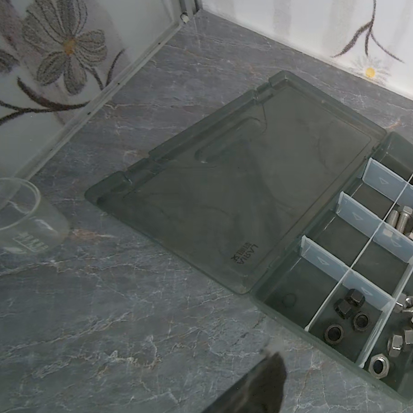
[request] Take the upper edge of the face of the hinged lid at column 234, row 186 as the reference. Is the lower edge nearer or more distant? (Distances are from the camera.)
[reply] Nearer.
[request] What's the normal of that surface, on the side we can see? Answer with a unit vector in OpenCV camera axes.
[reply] [-0.16, -0.48, -0.86]
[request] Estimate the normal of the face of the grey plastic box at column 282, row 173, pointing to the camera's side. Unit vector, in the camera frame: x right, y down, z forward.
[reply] [-0.16, -0.47, -0.87]
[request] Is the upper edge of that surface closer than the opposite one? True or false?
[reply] False.
